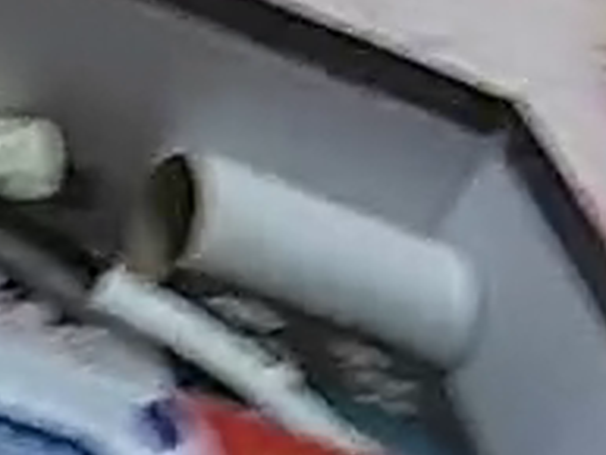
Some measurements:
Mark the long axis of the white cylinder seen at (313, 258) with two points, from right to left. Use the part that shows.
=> (481, 324) and (143, 195)
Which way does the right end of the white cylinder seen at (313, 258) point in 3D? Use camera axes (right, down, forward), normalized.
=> [0.79, 0.28, 0.55]
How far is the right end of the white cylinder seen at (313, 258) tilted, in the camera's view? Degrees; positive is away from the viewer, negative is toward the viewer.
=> 34
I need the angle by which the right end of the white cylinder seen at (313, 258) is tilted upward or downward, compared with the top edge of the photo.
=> 21° down
